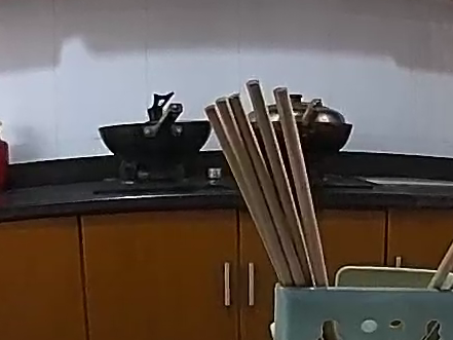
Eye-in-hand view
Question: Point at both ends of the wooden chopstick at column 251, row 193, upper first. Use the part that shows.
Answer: column 212, row 104 and column 289, row 285

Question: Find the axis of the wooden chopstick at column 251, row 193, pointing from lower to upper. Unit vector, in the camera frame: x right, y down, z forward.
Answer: [-0.38, -0.88, -0.29]

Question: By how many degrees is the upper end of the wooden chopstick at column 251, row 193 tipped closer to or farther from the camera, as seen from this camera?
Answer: 20 degrees closer.

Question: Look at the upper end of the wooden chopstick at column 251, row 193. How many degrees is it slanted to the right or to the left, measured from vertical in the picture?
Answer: 23 degrees left.

